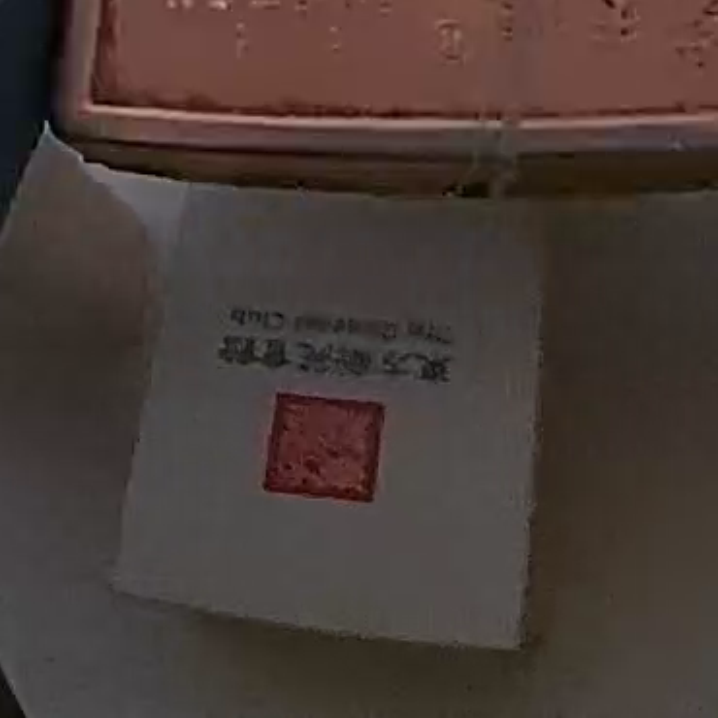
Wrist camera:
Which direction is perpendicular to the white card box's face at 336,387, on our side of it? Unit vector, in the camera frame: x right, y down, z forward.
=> (-0.22, -0.19, -0.96)
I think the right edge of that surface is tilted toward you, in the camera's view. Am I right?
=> Yes.
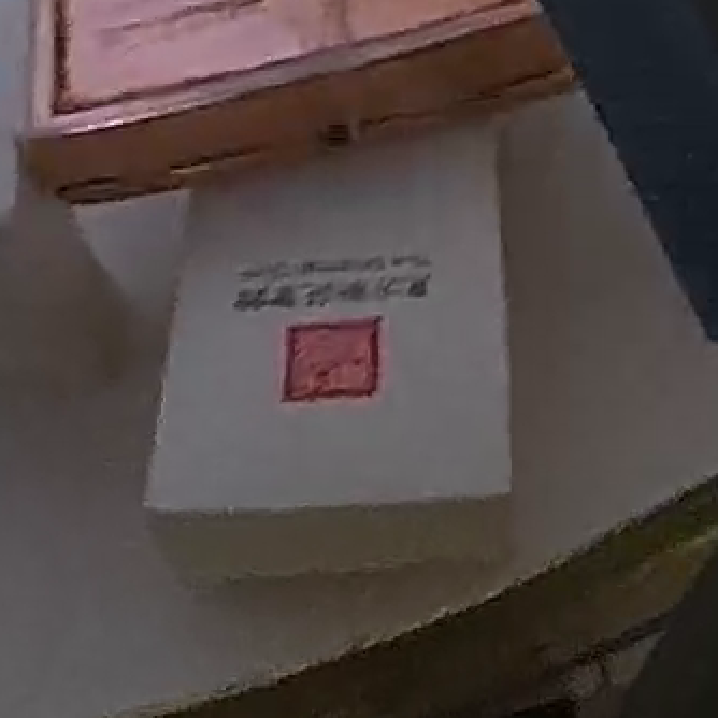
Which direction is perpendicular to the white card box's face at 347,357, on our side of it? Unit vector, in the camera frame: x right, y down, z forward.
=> (-0.17, -0.42, -0.89)
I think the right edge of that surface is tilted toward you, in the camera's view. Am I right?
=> Yes.
